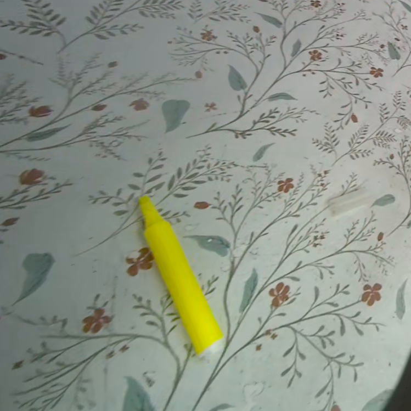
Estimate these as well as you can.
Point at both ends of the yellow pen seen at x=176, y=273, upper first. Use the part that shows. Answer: x=141, y=197 and x=212, y=350
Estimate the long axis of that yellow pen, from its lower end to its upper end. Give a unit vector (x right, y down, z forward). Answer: x=-0.42, y=-0.82, z=0.39
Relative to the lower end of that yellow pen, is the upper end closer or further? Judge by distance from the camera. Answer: Further
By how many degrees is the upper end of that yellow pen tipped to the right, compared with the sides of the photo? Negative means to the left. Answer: -25
